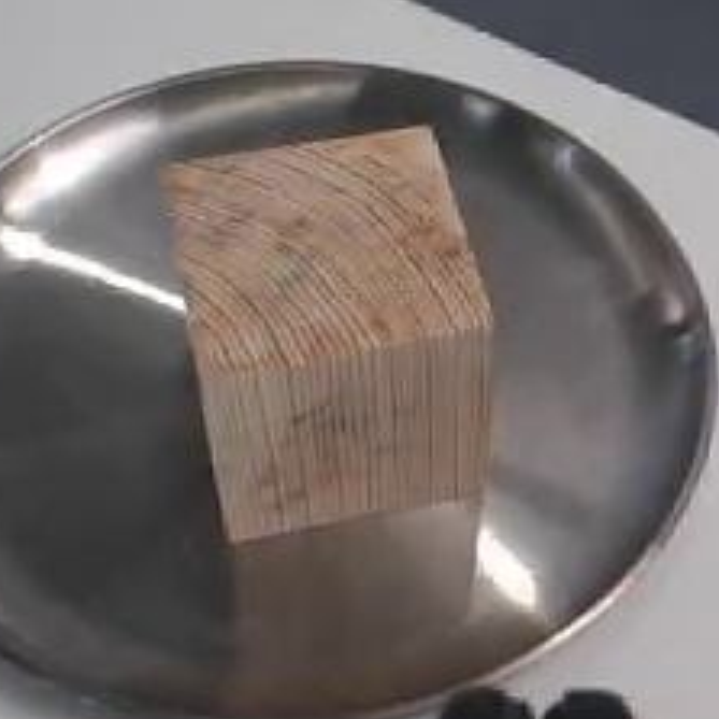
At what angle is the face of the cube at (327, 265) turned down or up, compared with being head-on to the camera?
Up by 42°.
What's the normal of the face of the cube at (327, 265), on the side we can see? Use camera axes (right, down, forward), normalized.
(-0.06, -0.62, -0.78)
